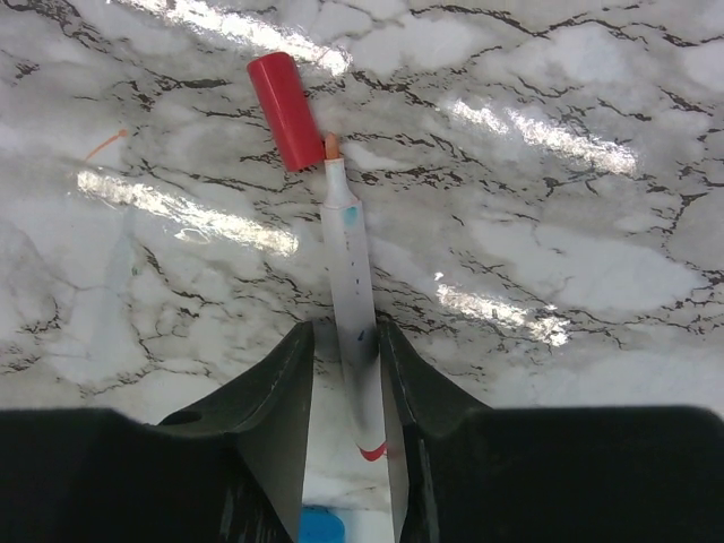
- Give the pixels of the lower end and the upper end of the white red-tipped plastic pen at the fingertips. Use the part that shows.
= [375, 459] and [330, 133]
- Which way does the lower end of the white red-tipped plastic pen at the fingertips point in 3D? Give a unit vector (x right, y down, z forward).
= (0.12, 0.93, 0.34)
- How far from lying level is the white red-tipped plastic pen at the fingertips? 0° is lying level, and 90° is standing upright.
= 0°
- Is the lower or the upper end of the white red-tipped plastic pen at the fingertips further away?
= Lower
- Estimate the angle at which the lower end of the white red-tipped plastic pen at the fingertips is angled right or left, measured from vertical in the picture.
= Right by 8°
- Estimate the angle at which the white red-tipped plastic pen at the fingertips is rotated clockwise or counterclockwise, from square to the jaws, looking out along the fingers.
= Counterclockwise by 7°
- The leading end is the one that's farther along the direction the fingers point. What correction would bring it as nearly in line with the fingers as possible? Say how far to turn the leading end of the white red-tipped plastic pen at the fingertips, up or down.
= Turn it down by 61°
